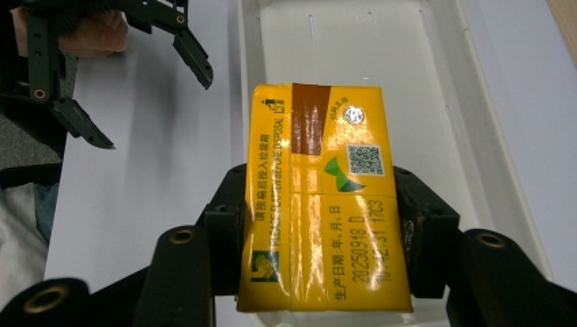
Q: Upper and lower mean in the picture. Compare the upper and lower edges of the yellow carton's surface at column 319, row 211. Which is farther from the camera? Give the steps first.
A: Normal (right, down, forward): (0.00, -0.33, -0.94)
Result: Upper.
